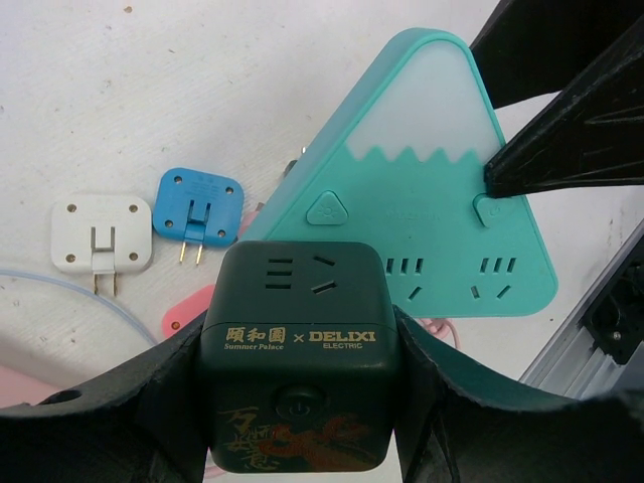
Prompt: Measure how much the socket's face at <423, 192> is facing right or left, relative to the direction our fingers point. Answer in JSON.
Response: {"direction": "right", "degrees": 9}

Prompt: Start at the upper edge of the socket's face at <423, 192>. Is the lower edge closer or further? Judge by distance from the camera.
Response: Further

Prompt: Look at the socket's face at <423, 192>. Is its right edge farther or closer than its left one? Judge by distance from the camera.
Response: Farther

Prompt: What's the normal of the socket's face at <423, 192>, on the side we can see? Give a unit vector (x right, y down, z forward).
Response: (0.15, 0.42, -0.89)

